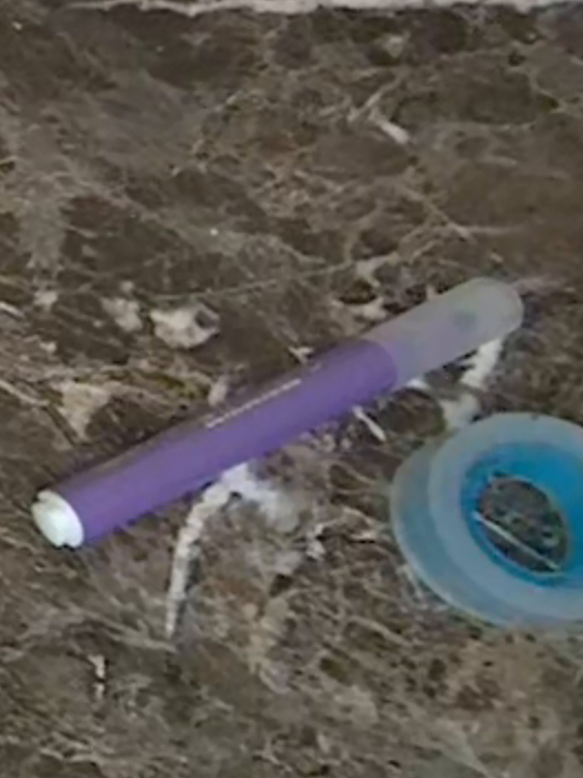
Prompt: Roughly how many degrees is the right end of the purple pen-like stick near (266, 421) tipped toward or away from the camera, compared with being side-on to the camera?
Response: away from the camera by 26°

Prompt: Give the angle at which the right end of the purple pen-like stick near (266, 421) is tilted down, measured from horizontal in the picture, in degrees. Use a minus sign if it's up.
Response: -27

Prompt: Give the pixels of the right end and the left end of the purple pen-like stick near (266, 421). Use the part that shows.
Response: (522, 292) and (43, 533)

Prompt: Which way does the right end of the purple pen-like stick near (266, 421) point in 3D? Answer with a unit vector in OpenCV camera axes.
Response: x=0.76, y=-0.47, z=0.45

